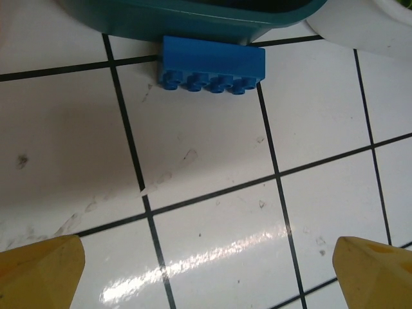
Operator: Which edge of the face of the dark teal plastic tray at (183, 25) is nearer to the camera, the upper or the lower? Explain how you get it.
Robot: Normal (right, down, forward): (-0.05, 0.99, 0.16)
Result: the upper edge
